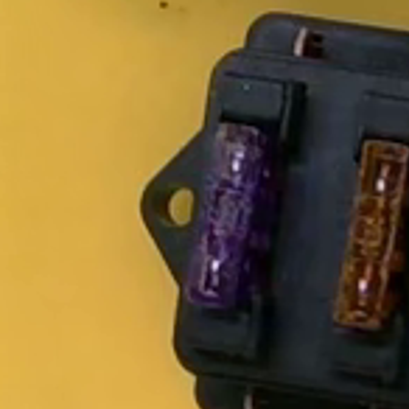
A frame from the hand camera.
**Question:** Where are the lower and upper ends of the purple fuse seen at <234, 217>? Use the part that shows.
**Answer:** <217, 309> and <251, 125>

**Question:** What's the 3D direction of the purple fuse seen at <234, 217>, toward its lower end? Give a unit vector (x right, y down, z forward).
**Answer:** x=-0.18, y=0.98, z=-0.06

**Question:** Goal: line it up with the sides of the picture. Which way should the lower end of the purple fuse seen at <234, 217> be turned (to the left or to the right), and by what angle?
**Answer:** Turn it to the right by 10°.

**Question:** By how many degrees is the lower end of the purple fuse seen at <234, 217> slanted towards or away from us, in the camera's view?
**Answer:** Towards us by 3°.

